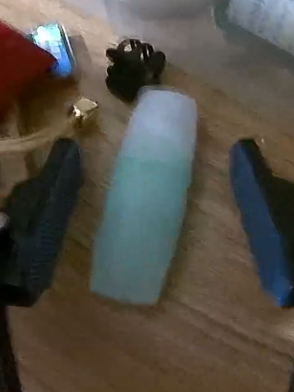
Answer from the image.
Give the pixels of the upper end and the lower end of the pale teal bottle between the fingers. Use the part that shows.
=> (170,90) and (121,302)
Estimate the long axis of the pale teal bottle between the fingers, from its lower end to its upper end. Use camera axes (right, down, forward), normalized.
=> x=0.22, y=-0.96, z=0.18
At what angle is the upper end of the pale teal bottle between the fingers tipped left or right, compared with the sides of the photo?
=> 13 deg right
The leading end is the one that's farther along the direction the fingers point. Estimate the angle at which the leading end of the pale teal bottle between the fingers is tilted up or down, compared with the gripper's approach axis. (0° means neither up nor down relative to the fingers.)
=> 43 deg up
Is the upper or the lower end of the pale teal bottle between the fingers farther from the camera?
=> upper
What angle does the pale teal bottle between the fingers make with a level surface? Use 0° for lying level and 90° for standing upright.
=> 6 deg
